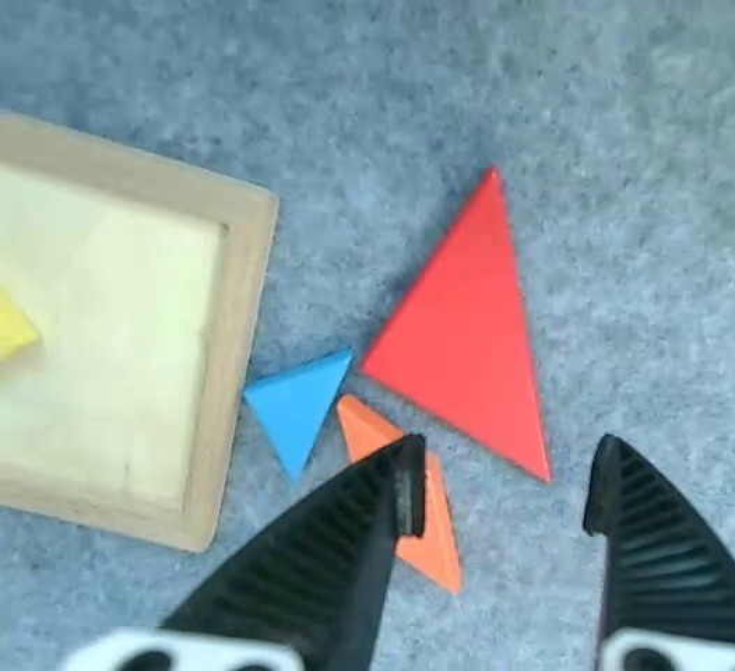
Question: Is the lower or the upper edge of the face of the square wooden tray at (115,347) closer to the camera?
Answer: the upper edge

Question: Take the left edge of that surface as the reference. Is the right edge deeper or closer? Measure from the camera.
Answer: closer

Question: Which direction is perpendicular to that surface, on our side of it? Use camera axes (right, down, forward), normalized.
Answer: [-0.19, 0.36, -0.91]

